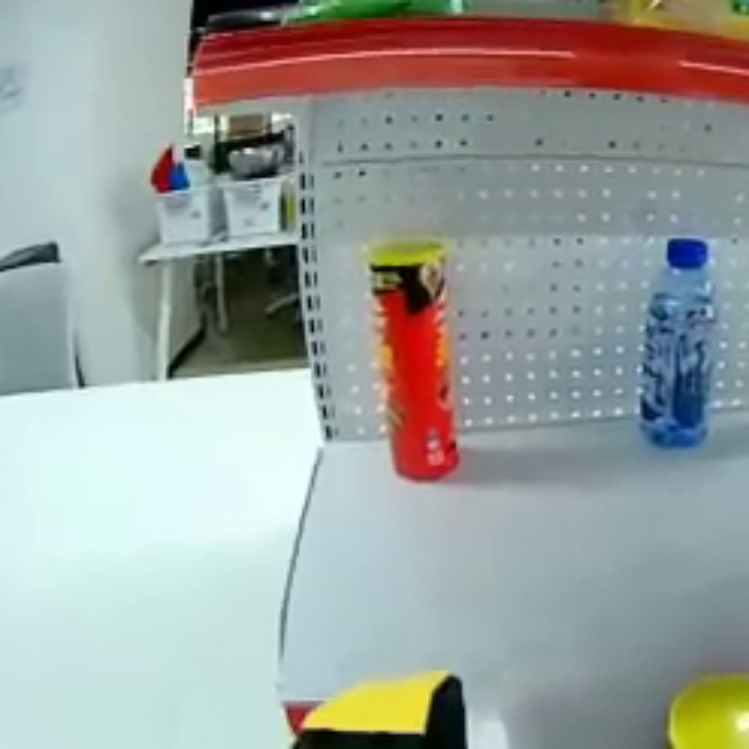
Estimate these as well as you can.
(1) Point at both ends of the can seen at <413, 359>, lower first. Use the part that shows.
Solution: <427, 479> and <406, 239>
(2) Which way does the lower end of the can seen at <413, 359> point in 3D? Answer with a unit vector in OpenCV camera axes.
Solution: (0.12, 0.92, 0.38)
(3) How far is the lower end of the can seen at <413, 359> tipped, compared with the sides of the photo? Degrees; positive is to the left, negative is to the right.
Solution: -5
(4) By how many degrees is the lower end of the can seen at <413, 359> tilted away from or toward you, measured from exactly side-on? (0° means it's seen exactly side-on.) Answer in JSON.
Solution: {"direction": "away", "degrees": 22}
